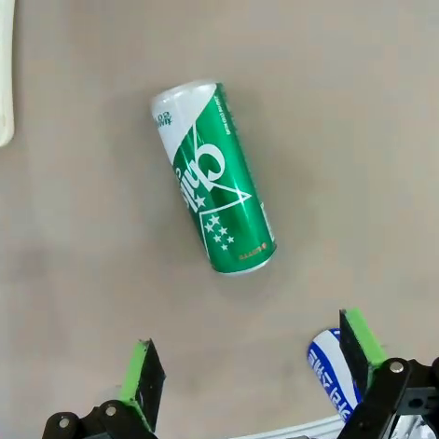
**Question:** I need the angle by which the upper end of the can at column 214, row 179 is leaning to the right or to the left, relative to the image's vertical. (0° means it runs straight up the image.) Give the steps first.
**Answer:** Ends: upper column 183, row 84; lower column 246, row 273
Result: left by 18°

